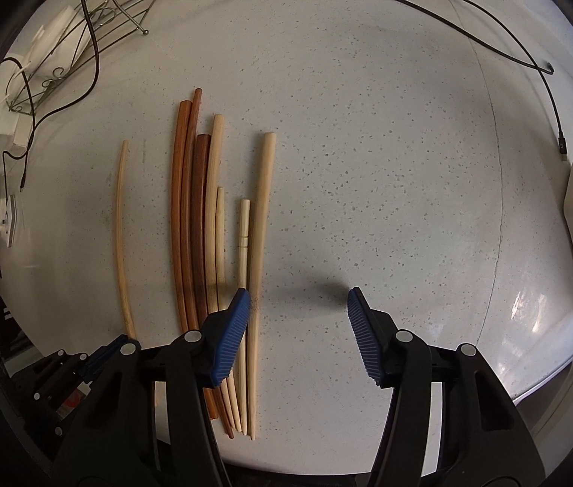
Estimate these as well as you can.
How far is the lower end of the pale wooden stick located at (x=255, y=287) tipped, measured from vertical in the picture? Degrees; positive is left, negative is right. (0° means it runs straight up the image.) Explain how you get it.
Ends: lower (x=253, y=439); upper (x=270, y=132)
Result: 3
